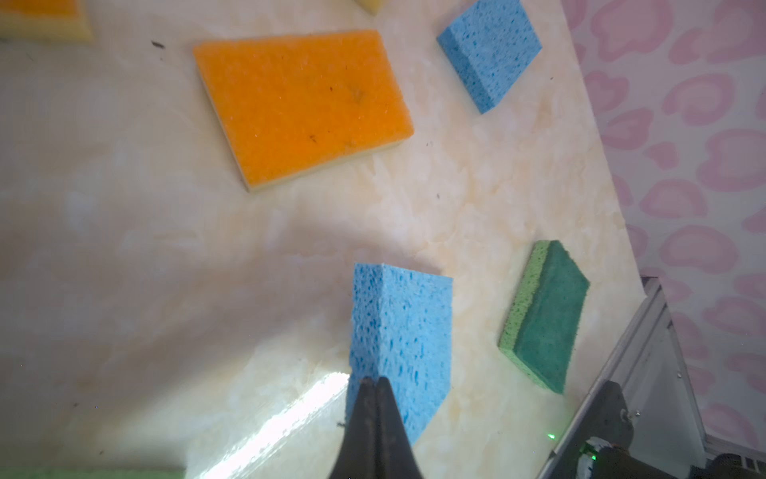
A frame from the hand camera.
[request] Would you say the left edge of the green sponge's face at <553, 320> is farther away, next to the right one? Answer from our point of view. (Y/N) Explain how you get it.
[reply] Normal (right, down, forward): [0.48, -0.11, -0.87]
Result: N
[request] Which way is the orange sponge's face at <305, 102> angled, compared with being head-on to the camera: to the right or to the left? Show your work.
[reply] Normal (right, down, forward): [0.49, -0.09, -0.87]
Result: Right.
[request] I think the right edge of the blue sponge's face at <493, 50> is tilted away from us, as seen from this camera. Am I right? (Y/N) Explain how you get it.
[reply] Normal (right, down, forward): [0.50, -0.08, -0.86]
Result: Y
